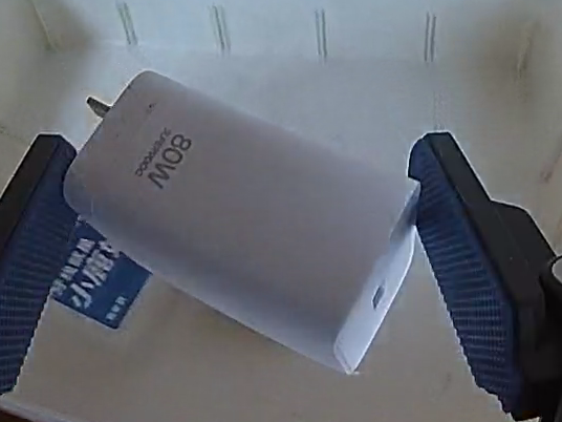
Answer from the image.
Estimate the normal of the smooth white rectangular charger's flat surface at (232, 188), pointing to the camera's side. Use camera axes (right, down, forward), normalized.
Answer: (-0.15, -0.33, -0.93)
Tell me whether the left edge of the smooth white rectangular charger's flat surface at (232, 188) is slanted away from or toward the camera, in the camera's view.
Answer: Away from the camera
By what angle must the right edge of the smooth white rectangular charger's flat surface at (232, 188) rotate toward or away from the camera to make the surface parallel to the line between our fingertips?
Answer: Turn it 11 deg away from the camera
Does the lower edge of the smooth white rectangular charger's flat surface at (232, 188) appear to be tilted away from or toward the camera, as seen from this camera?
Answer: Toward the camera
